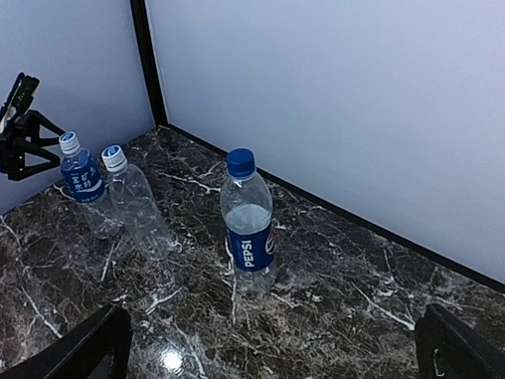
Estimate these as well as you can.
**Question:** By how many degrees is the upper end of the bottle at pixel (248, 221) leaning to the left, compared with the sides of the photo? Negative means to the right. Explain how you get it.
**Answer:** Ends: upper (240, 148); lower (257, 293)
Result: 7

